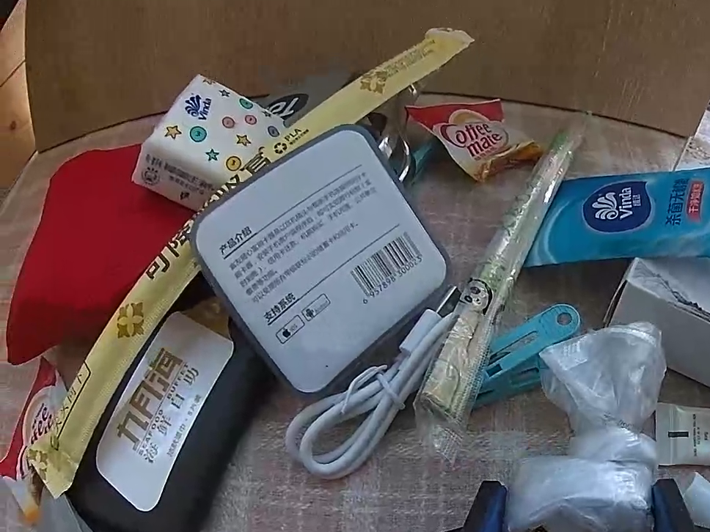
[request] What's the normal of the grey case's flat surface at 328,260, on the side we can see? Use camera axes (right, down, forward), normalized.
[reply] (0.22, -0.19, -0.96)
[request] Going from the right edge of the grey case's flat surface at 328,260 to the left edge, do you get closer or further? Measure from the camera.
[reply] Closer.
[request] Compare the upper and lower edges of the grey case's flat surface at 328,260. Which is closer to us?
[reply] The lower edge.
